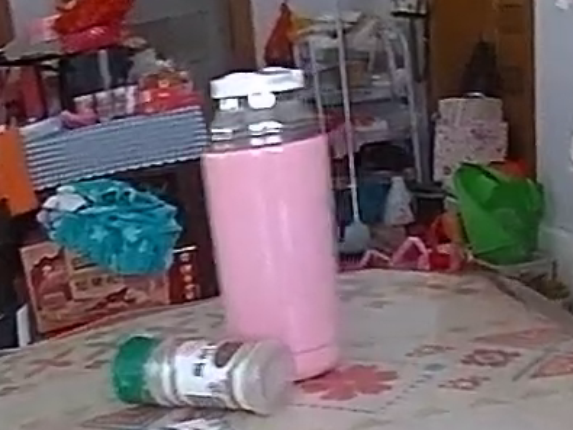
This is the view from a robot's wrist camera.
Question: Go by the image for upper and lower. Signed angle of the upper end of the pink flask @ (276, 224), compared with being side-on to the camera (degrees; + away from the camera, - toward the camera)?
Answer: -8

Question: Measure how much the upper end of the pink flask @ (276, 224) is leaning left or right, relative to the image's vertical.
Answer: 6° left.

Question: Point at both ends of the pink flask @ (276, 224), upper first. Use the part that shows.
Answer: (261, 69) and (294, 381)

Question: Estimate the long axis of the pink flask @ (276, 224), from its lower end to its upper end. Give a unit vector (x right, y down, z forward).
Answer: [-0.11, -0.99, -0.12]

